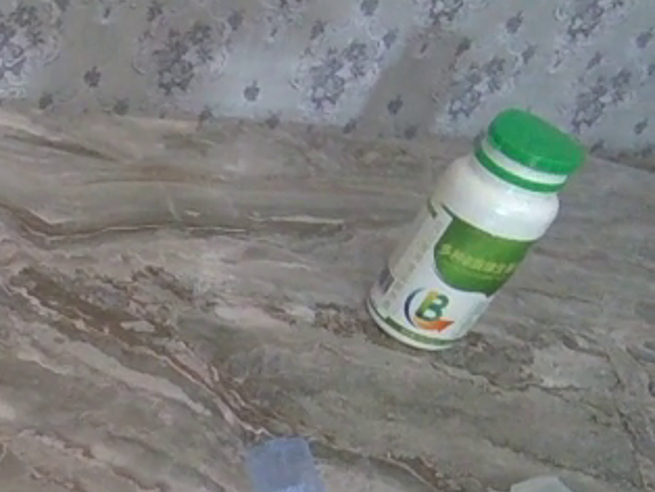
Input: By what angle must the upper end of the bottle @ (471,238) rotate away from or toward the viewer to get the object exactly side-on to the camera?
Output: turn it away from the viewer by 21°
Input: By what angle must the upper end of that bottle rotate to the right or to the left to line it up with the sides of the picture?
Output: turn it to the left by 35°
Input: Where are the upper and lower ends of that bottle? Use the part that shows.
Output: (551,123) and (400,341)
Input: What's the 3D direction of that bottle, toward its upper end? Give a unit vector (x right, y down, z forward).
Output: (0.41, -0.81, -0.42)
